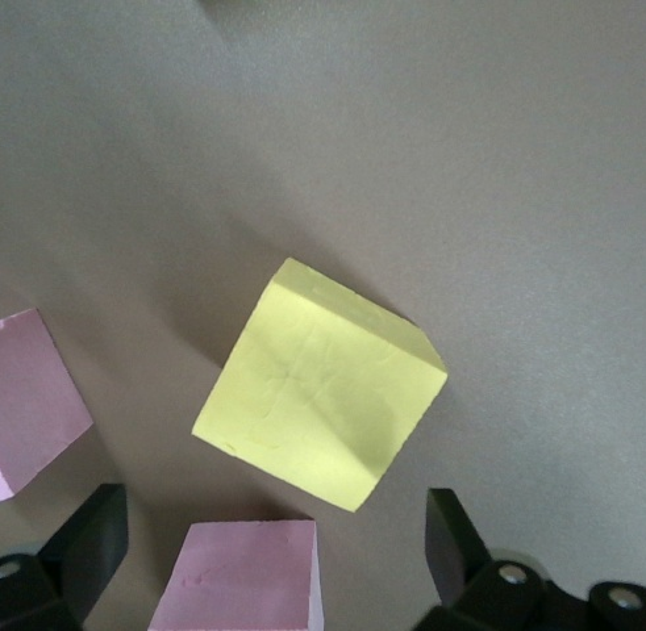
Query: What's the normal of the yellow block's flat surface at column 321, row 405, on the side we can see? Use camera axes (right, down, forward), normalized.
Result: (-0.03, 0.23, -0.97)
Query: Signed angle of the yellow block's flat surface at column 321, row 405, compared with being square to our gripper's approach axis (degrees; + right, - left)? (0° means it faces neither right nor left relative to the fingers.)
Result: -3
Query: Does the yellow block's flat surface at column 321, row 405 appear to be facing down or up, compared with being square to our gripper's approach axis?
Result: Down
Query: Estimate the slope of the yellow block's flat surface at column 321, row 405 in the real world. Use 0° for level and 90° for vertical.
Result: 1 degree
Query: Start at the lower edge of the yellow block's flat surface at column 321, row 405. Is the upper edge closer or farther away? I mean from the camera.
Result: Closer
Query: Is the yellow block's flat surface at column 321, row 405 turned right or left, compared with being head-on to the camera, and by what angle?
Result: 2 degrees left
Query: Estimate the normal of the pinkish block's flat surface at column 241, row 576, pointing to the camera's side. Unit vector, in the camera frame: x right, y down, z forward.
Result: (-0.08, -0.97, -0.24)
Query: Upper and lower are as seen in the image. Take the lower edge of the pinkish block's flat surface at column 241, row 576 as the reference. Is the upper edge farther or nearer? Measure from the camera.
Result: Farther
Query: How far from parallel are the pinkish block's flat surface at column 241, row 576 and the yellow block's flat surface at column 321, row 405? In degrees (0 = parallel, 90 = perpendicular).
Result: 89 degrees
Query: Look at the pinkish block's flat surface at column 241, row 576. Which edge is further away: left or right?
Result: The left edge
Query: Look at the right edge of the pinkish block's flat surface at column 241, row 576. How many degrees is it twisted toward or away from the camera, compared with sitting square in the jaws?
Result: 4 degrees toward the camera
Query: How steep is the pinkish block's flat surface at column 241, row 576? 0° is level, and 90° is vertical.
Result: 90 degrees
